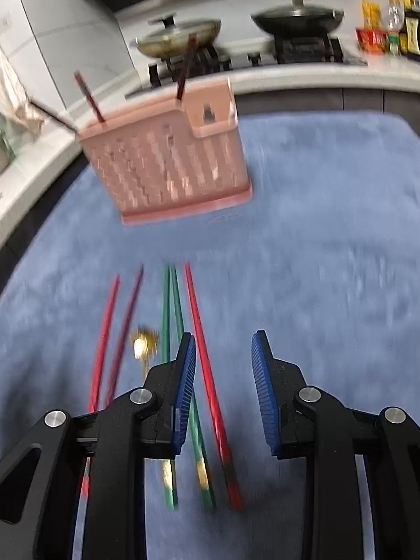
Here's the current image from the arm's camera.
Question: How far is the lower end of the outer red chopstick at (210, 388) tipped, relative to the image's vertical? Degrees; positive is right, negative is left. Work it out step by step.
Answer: Ends: lower (238, 509); upper (186, 263)
Result: 12

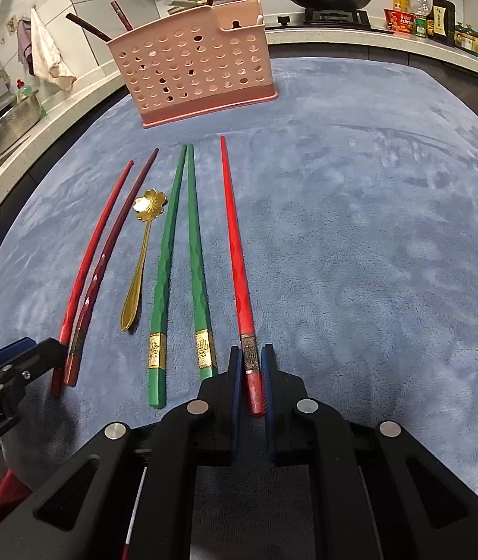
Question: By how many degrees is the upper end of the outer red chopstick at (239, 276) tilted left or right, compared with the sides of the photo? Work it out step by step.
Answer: Ends: upper (222, 136); lower (258, 416)
Result: Left by 7 degrees.

